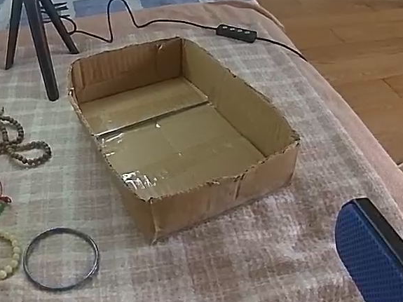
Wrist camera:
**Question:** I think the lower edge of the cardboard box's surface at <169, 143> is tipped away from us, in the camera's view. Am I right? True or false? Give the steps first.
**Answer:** Normal (right, down, forward): (-0.01, -0.75, -0.66)
Result: false

